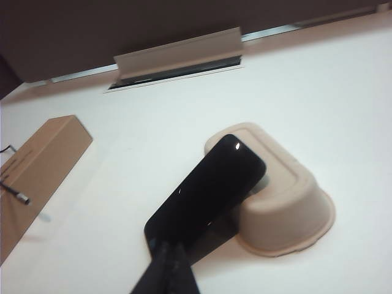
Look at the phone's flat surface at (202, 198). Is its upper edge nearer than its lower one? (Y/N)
N

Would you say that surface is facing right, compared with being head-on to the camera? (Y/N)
N

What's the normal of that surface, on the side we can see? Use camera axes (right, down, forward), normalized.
x=-0.63, y=-0.46, z=-0.62

